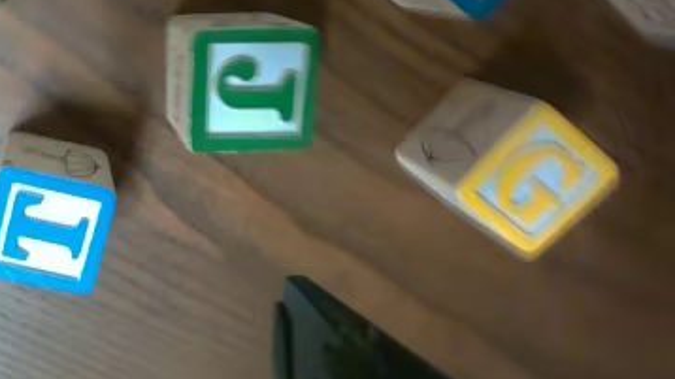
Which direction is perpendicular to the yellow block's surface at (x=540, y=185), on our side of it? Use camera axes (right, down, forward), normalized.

(0.38, 0.38, -0.84)

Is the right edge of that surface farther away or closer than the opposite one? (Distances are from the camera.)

farther away

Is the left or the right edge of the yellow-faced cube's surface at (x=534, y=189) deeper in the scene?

right

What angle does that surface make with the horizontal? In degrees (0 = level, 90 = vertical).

2°

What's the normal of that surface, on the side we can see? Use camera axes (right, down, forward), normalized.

(0.38, 0.38, -0.84)

